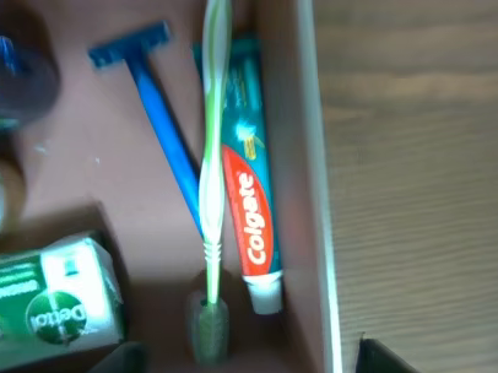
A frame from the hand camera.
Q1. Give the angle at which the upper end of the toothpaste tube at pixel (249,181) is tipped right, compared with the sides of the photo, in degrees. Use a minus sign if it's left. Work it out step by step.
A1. Ends: upper (234,39); lower (264,314)
Result: -6

